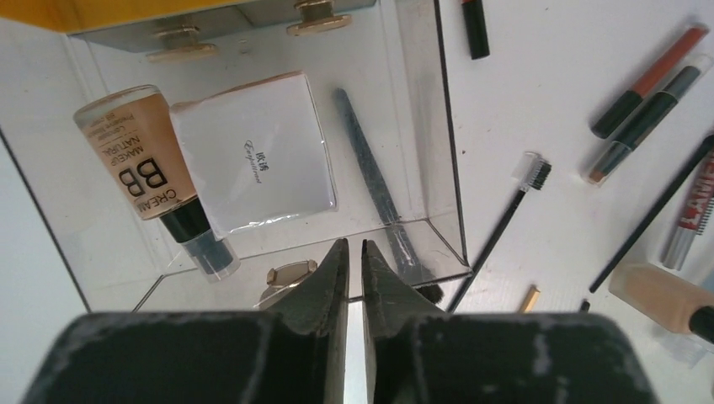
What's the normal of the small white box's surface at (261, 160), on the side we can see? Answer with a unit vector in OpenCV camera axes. (0.12, 0.28, -0.95)
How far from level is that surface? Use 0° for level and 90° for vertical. 2°
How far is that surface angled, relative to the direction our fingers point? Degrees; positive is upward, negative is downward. 34
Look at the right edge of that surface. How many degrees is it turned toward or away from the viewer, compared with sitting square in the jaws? 7° away
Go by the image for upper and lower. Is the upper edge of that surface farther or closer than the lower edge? closer
